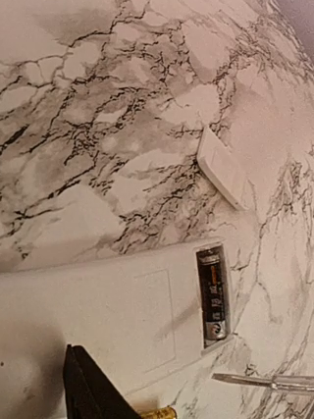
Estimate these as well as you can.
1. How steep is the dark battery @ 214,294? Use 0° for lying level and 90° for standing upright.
1°
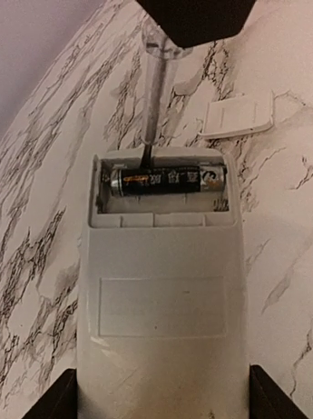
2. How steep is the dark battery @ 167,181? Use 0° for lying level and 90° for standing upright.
32°
